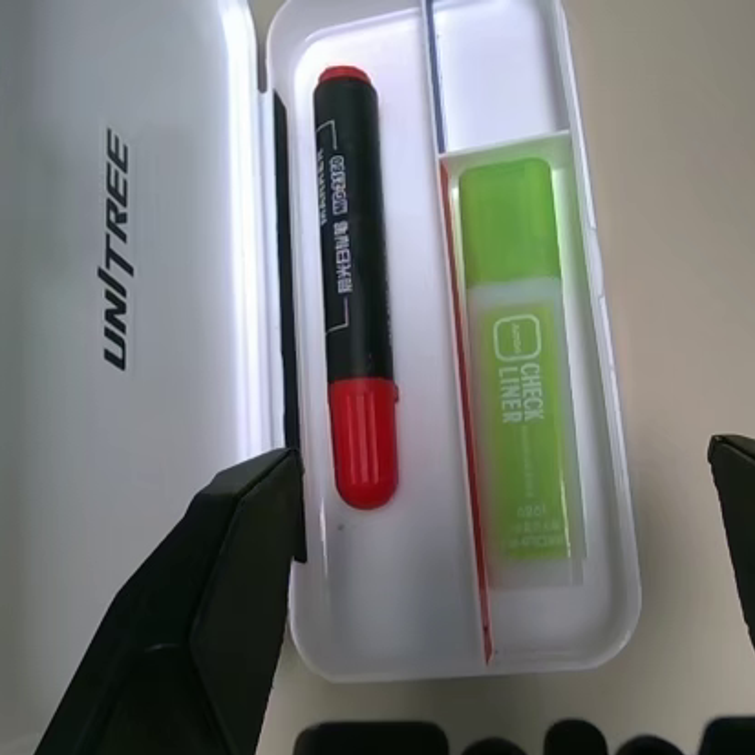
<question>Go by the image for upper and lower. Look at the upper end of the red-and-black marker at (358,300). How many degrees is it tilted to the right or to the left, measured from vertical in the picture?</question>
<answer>4 deg to the left</answer>
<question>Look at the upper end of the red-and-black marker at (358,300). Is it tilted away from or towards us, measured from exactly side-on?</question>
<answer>Away from us</answer>
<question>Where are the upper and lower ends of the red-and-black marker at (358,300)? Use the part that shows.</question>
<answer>(343,68) and (371,509)</answer>
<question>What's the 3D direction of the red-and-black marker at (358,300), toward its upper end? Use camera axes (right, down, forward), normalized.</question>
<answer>x=-0.06, y=-0.96, z=0.27</answer>
